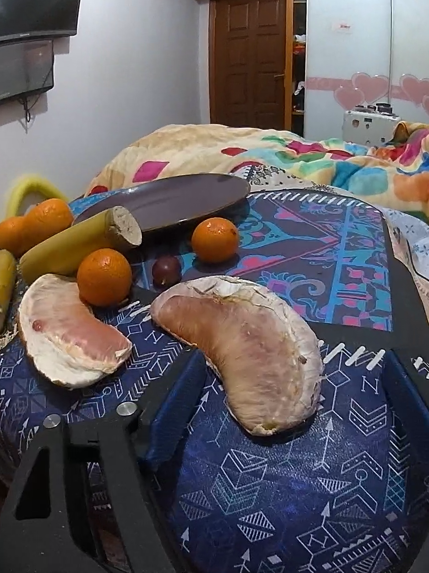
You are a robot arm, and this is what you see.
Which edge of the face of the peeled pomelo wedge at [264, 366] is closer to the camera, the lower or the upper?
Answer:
lower
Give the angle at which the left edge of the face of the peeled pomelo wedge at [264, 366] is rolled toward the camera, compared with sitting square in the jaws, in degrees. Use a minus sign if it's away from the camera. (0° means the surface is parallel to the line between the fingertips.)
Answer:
-18
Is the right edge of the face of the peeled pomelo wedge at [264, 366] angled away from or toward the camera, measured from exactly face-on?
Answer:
toward
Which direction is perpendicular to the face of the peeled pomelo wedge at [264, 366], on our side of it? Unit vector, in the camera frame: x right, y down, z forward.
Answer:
[-0.49, -0.57, -0.65]
